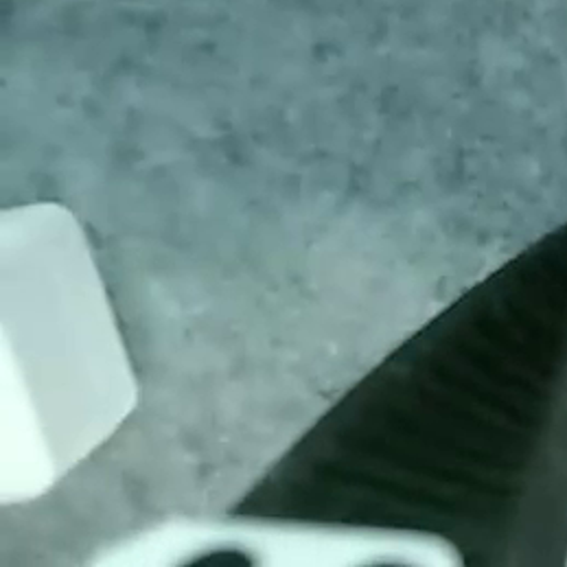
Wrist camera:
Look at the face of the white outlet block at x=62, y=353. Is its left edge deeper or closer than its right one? closer
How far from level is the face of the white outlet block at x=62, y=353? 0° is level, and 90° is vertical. 87°
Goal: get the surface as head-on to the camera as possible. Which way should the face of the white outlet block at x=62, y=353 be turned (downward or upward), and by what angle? turn it 6° down
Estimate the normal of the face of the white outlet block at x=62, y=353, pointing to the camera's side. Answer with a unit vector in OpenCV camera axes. [0.89, -0.10, -0.45]
